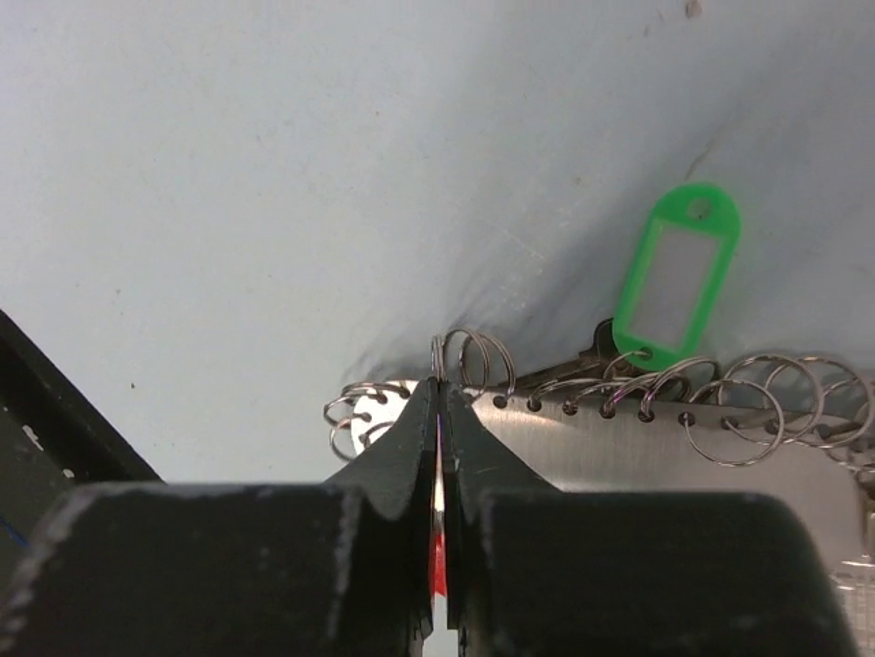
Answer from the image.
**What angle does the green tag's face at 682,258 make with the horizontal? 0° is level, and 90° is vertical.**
0°.

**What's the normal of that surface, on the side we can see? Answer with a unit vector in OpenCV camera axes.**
x=-0.35, y=0.23, z=-0.91

